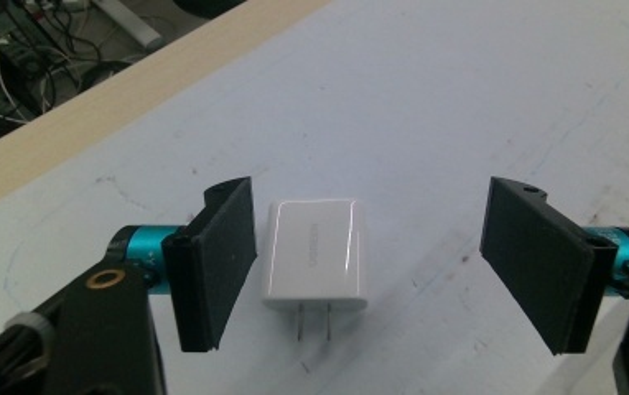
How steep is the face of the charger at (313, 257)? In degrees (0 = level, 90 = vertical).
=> 3 degrees.
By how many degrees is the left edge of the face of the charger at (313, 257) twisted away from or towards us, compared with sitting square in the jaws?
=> 0 degrees.
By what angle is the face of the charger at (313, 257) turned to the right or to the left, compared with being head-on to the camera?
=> 4 degrees to the left.
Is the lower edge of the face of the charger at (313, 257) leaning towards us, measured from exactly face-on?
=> Yes.
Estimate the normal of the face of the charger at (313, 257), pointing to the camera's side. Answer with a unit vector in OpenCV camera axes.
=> (-0.06, -0.51, -0.86)
